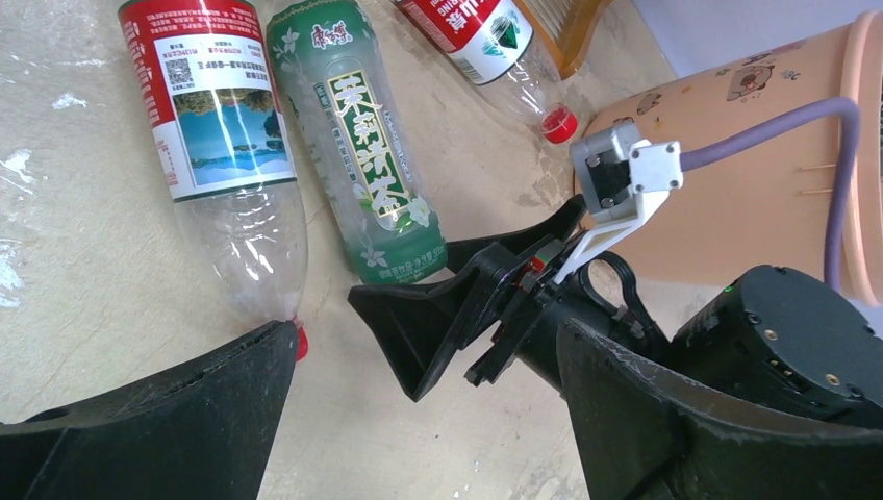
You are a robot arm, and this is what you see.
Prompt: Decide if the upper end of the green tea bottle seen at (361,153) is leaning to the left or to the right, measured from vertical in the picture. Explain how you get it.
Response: Ends: upper (302,1); lower (410,283)
Result: left

